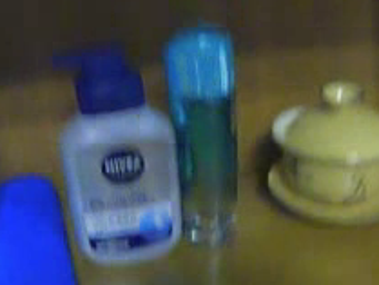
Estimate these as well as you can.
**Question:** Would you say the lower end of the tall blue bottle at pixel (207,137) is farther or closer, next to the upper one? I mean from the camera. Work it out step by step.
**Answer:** Ends: lower (213,249); upper (193,26)
Axis, upper to lower (right, down, forward): (0.07, 0.90, 0.44)
Result: Farther

